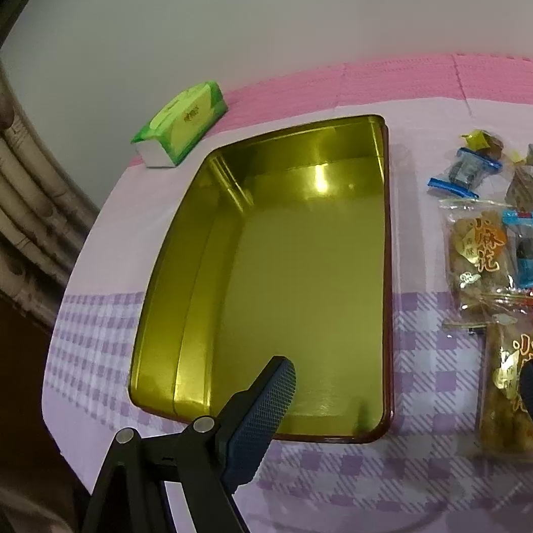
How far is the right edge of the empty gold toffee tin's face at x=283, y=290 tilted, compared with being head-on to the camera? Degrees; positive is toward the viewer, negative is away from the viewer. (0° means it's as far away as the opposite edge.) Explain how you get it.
Normal (right, down, forward): x=-0.44, y=-0.51, z=-0.74
Result: 26

